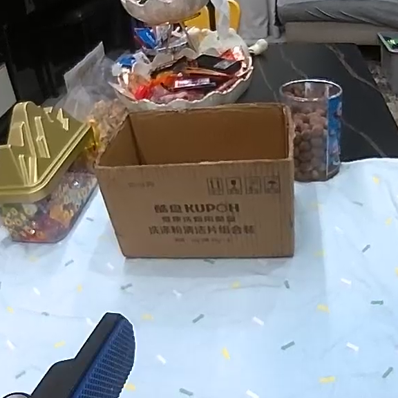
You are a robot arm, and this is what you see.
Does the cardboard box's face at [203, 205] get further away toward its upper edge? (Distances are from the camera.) No
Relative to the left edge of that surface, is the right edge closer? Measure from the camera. Yes
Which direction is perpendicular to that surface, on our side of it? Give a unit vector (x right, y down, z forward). x=-0.16, y=0.62, z=-0.77
